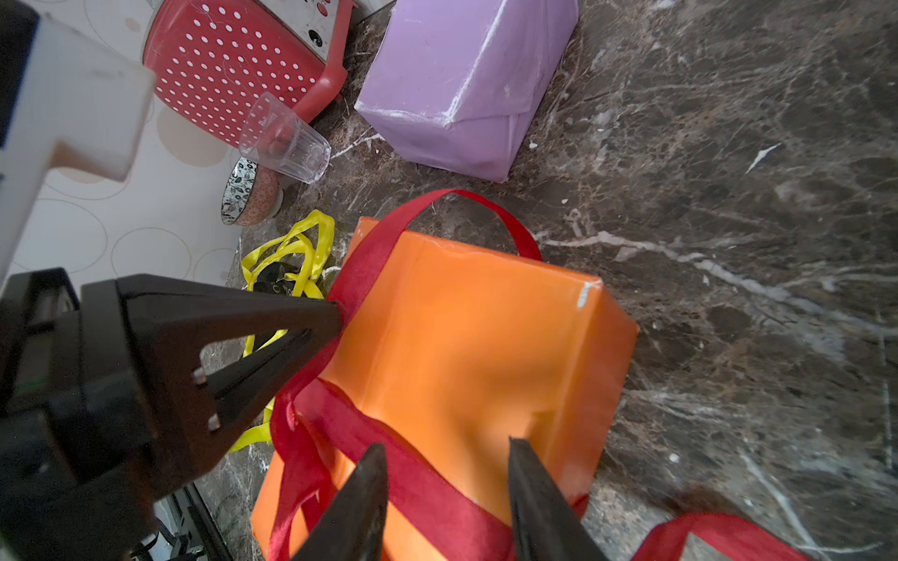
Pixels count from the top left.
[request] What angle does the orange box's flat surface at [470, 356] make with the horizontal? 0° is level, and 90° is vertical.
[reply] 1 deg
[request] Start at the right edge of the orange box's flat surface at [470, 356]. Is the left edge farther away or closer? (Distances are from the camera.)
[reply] Farther away
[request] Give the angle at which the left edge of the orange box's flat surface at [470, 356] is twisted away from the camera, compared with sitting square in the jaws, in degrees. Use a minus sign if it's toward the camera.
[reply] 35
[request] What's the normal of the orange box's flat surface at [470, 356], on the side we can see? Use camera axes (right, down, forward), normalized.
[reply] (-0.56, -0.23, -0.79)
